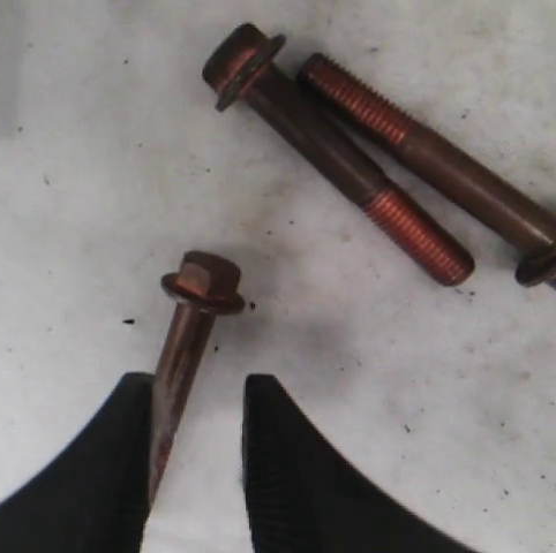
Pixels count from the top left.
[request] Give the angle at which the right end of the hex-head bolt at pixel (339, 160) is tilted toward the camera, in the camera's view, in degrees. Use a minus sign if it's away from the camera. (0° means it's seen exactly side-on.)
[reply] -6
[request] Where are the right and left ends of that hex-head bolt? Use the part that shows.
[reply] (464, 280) and (220, 44)
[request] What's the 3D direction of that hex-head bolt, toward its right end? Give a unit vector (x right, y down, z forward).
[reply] (0.71, 0.69, 0.17)
